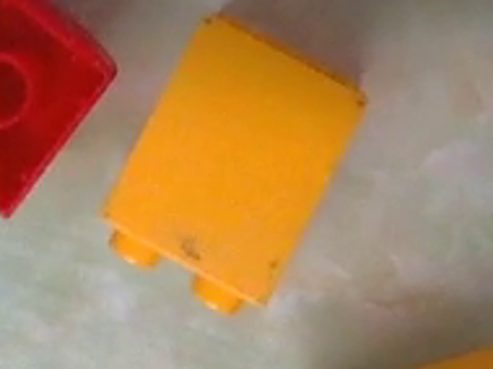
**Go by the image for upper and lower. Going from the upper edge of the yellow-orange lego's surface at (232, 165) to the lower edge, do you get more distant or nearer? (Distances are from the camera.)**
more distant

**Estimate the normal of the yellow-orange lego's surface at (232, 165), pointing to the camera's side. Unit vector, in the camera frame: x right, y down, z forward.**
x=-0.07, y=0.17, z=-0.98

